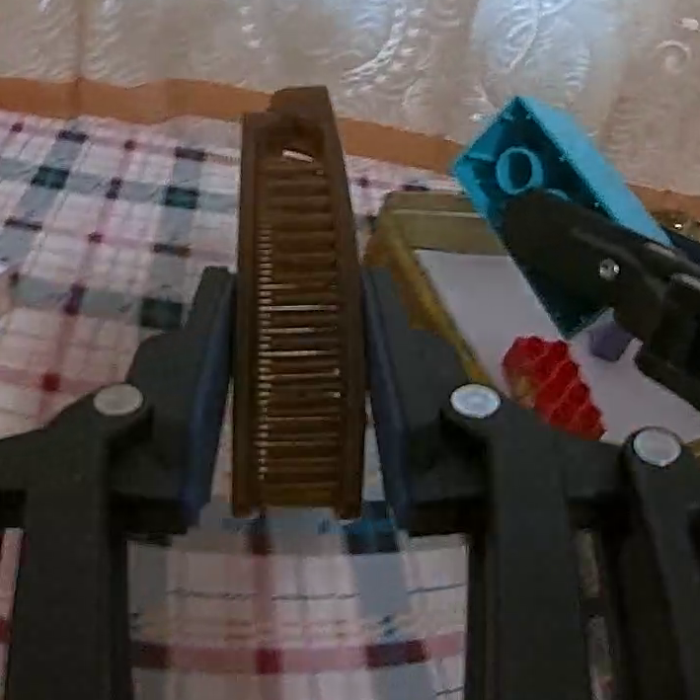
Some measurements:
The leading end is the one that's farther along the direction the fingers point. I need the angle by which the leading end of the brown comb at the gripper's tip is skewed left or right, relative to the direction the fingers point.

2° left

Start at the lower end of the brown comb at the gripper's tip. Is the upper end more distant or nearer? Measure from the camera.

more distant

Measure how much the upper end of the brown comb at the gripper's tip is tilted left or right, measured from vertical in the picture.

2° left

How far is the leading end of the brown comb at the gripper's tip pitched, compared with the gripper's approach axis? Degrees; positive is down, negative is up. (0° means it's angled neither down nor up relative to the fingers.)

-35

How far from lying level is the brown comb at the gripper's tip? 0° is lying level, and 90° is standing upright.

24°

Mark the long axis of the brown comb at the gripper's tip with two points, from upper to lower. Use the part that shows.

column 290, row 88 and column 307, row 521

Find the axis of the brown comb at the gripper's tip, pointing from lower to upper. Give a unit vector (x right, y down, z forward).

(-0.08, -0.94, 0.32)

